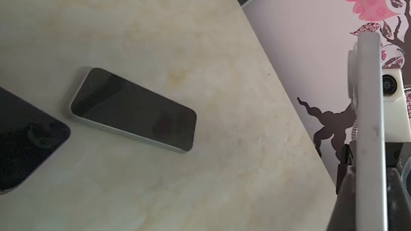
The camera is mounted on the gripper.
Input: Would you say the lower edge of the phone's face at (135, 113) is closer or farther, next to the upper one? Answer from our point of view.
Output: Closer.
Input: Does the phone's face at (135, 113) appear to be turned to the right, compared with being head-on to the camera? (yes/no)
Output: Yes.
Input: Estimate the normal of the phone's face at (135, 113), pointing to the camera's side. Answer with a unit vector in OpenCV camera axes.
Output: (0.63, -0.45, -0.63)
